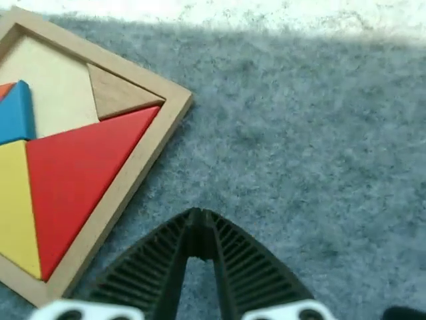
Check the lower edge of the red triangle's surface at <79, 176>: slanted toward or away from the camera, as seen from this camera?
toward

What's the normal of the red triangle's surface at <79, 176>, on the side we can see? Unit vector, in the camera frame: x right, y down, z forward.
(-0.07, -0.26, -0.96)

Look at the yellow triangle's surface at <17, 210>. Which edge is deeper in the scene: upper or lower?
upper

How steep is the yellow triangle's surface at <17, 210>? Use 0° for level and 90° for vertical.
2 degrees

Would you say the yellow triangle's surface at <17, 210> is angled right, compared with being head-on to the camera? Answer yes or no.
no

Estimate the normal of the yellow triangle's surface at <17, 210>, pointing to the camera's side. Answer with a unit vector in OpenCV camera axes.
(-0.09, -0.26, -0.96)

